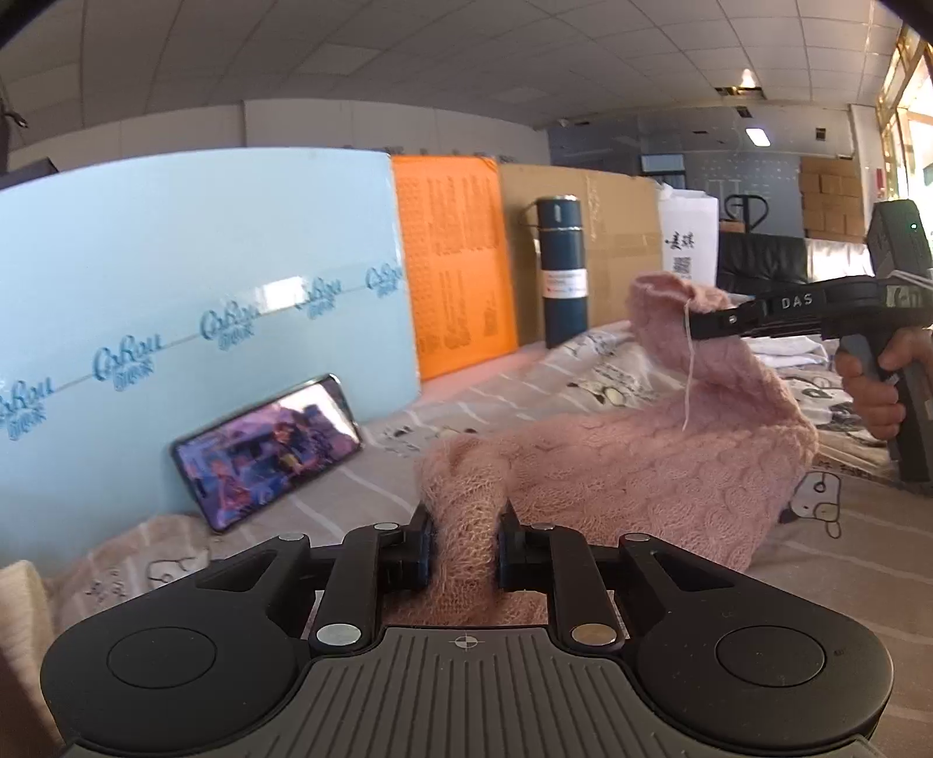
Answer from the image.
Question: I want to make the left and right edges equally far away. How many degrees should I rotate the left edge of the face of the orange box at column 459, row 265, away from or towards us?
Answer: turn it 35 degrees away from us

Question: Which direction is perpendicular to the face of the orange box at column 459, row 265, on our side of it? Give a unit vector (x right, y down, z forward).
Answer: (0.59, 0.16, -0.79)

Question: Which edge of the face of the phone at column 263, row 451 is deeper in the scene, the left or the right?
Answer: the right edge

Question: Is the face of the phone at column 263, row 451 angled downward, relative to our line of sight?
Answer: no

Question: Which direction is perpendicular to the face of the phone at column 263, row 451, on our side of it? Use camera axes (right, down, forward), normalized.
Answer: (0.72, -0.27, -0.64)

